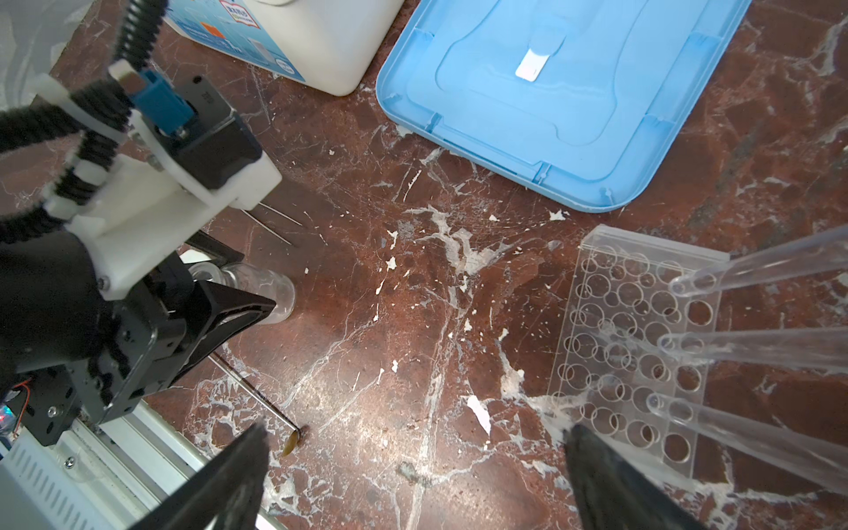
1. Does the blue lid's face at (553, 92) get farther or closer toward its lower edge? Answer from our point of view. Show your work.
Normal (right, down, forward): [-0.17, -0.19, -0.97]
Result: Closer
